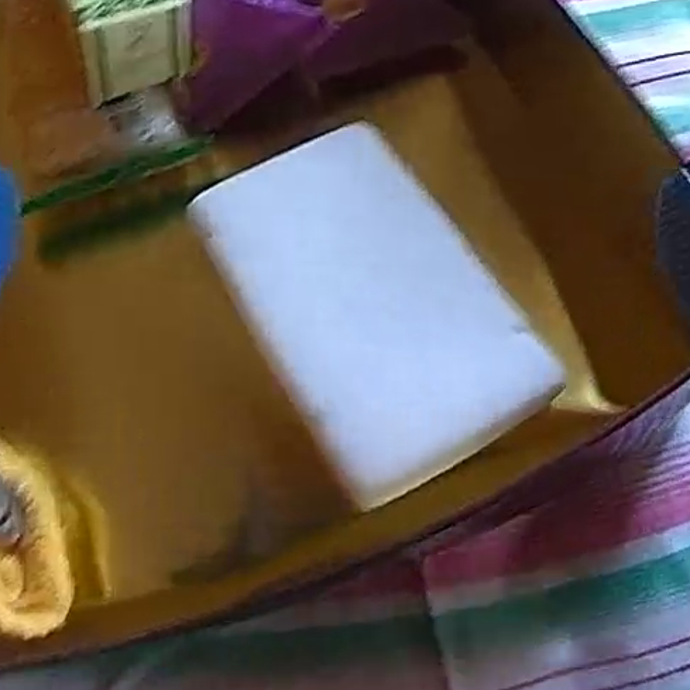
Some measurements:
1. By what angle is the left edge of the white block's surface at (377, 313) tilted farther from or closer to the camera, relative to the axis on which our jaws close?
farther by 3 deg
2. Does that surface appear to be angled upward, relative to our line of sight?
yes
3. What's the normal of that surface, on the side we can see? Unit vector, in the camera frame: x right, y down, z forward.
(-0.03, -0.41, -0.91)
